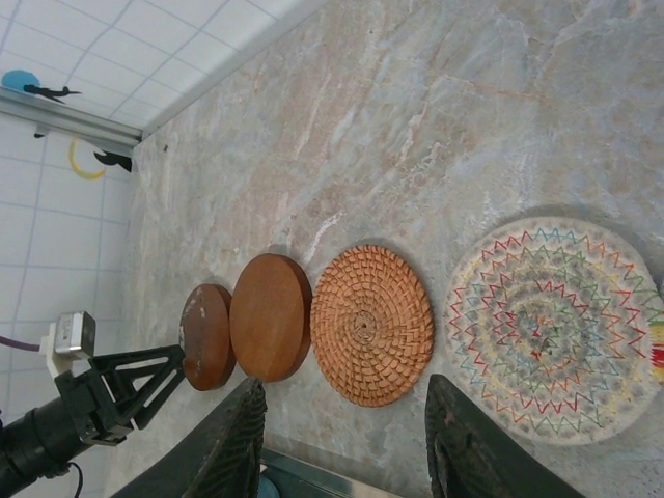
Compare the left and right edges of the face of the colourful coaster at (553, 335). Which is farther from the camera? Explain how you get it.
Normal (right, down, forward): (-0.71, -0.13, -0.69)
Result: Left.
